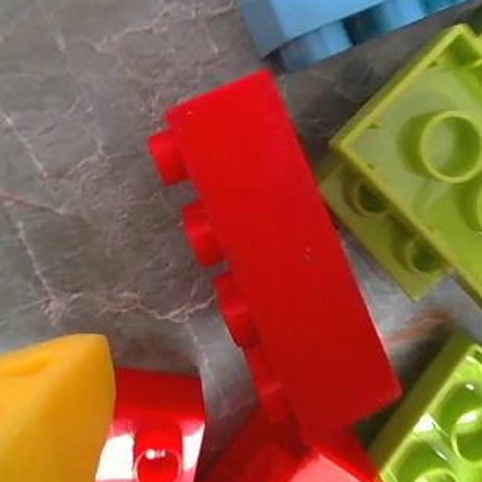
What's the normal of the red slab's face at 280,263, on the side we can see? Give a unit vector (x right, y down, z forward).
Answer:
[0.08, 0.18, -0.98]
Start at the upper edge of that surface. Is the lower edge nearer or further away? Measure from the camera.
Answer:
Further away
